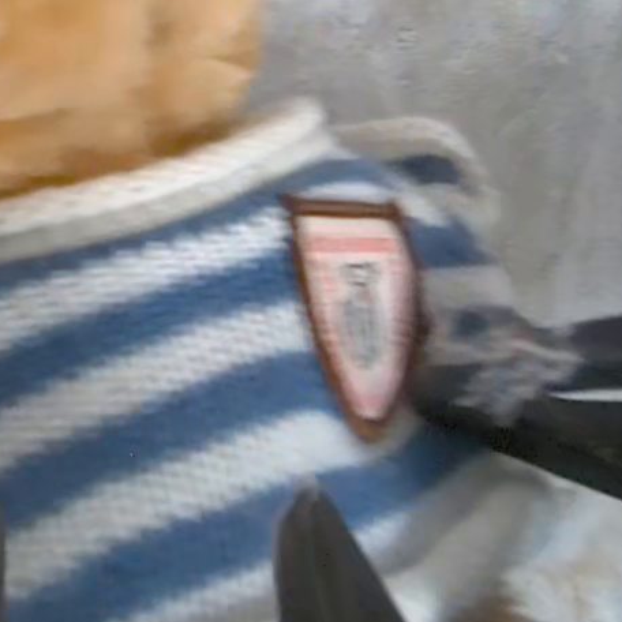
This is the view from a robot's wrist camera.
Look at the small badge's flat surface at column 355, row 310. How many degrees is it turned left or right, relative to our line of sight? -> Right by 46 degrees.
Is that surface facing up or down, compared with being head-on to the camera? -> Up.
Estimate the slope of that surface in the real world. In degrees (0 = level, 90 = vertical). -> 13 degrees.
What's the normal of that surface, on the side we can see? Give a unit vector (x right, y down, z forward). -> [0.68, -0.20, -0.71]
